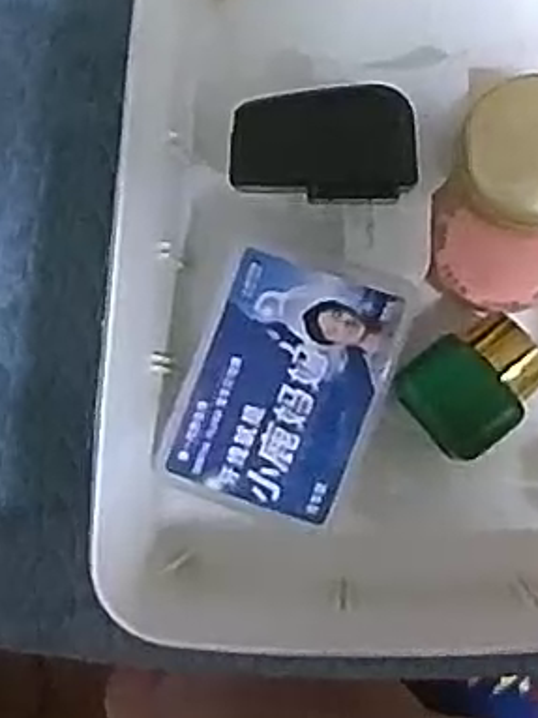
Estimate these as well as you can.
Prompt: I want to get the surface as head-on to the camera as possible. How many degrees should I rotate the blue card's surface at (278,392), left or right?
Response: Turn it right by 8 degrees

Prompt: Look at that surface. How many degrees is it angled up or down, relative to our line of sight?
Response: Down by 9 degrees

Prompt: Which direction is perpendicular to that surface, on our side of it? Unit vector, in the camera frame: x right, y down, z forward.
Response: x=-0.14, y=0.13, z=-0.98

